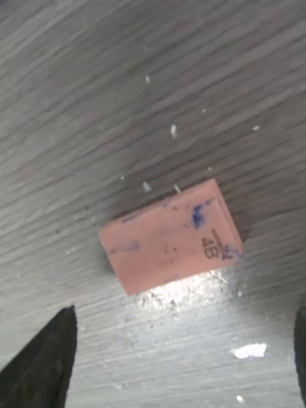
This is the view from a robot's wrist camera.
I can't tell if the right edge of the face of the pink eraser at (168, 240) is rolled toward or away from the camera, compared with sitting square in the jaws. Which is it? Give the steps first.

Normal (right, down, forward): x=-0.36, y=0.31, z=-0.88
Line between the fingertips: x=0.99, y=0.02, z=-0.14
Result: toward the camera

